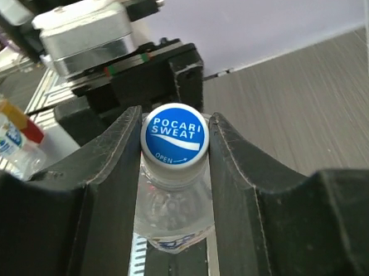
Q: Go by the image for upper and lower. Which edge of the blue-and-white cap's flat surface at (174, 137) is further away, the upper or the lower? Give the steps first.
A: Normal (right, down, forward): (0.03, -0.23, -0.97)
Result: Upper.
